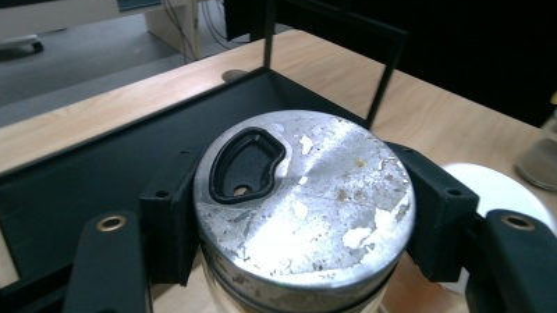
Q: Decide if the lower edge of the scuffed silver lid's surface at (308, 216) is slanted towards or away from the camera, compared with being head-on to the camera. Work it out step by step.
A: Normal (right, down, forward): [0.00, -0.68, -0.73]
Result: Towards
